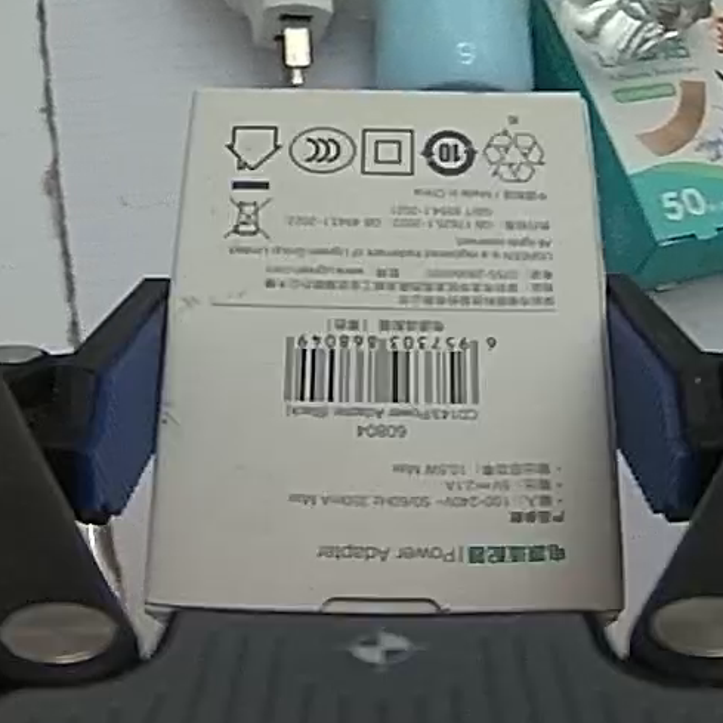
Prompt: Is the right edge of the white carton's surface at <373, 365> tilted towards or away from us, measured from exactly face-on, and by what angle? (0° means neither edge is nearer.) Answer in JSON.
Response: {"direction": "none", "degrees": 0}

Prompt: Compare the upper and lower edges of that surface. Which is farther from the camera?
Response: Upper

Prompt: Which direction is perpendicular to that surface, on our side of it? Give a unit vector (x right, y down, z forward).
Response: (-0.01, -0.33, -0.94)

